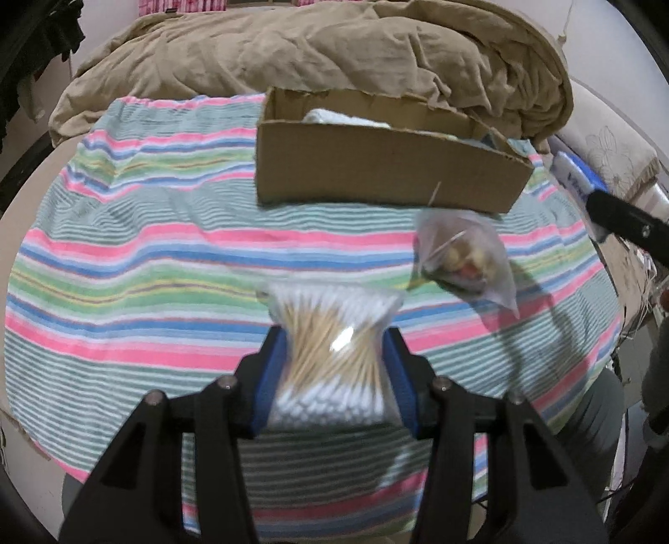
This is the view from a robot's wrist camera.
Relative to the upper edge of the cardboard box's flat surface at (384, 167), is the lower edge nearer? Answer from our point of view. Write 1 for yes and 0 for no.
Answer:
0
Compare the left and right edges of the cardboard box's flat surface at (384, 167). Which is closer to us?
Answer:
the left edge
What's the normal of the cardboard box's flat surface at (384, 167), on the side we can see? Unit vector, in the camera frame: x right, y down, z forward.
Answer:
x=0.13, y=0.84, z=-0.53
